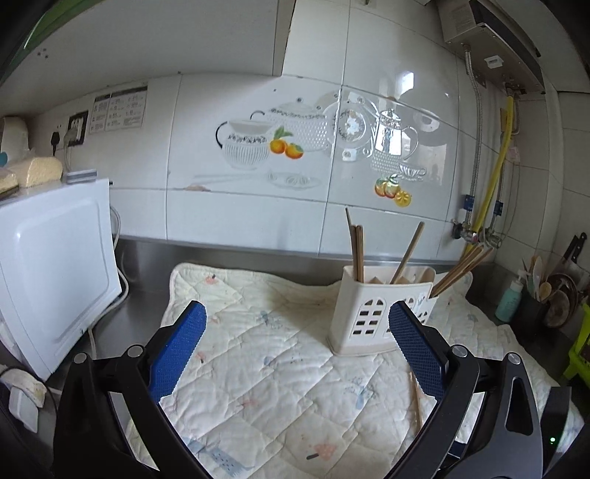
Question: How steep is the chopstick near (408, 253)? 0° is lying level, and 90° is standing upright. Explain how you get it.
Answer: Ends: lower (391, 285); upper (423, 221)
Axis, upper to lower (right, down, forward): [-0.16, 0.83, 0.53]
Up: [0.13, -0.94, -0.30]
Result: 75°

